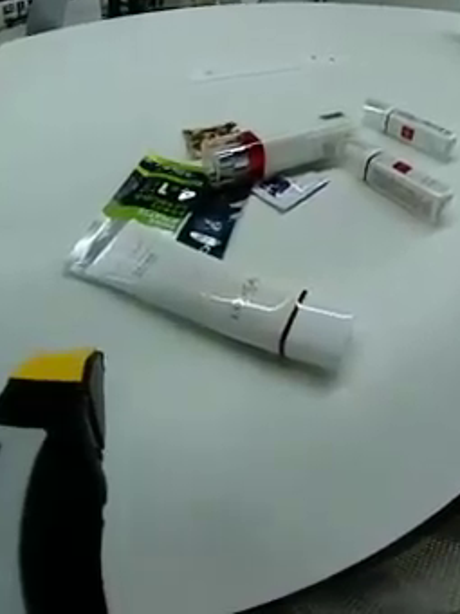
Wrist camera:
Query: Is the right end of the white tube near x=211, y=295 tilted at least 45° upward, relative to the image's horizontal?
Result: No
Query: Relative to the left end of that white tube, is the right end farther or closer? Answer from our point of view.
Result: Closer
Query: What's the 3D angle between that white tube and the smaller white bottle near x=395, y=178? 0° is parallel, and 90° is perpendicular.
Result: 20°
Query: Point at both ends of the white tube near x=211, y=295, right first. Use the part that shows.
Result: x=346, y=346 and x=82, y=230
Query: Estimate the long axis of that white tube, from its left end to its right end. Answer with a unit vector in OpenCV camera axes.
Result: (0.83, 0.35, -0.43)
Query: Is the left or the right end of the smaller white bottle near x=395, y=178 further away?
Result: The left end
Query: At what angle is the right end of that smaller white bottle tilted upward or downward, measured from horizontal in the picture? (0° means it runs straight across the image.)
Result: Downward by 29°
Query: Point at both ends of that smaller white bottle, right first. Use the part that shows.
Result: x=446, y=208 and x=342, y=149
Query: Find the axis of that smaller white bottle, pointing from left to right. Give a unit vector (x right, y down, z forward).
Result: (0.62, 0.63, -0.48)
